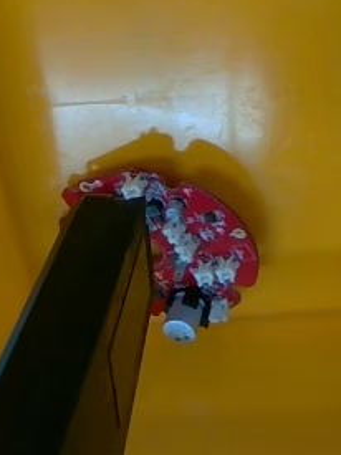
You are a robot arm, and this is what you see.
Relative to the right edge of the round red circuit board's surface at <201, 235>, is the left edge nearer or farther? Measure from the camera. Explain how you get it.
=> Normal (right, down, forward): x=-0.22, y=0.71, z=-0.67
Result: farther
